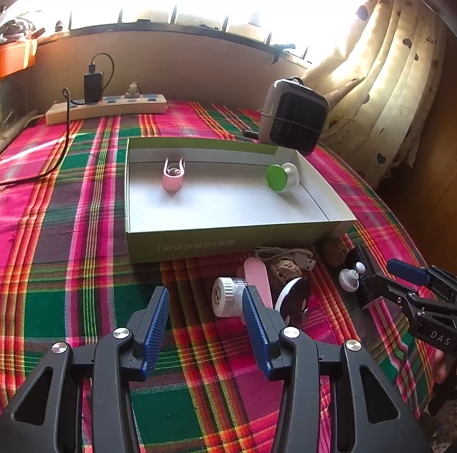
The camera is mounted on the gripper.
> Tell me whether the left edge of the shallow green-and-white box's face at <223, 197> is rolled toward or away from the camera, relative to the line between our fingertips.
toward
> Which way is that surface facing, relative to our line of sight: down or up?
up
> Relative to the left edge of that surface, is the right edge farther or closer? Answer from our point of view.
farther
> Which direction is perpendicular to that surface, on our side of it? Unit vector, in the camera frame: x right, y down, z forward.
x=0.27, y=-0.66, z=-0.70
